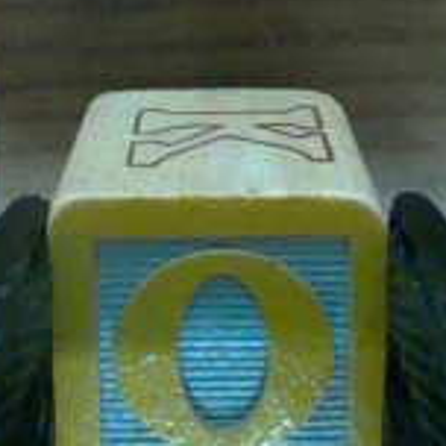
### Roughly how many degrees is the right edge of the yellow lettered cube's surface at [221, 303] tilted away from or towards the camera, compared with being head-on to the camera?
Towards by 2 degrees

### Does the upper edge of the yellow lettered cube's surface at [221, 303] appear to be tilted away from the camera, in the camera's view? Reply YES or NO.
NO

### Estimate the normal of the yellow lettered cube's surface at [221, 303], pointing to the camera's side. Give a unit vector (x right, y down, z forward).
[-0.04, 0.29, -0.96]

